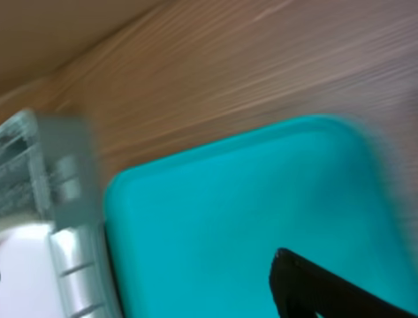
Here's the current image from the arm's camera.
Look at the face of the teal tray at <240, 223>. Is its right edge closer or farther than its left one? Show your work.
Normal (right, down, forward): x=-0.39, y=0.03, z=-0.92
Result: Closer.

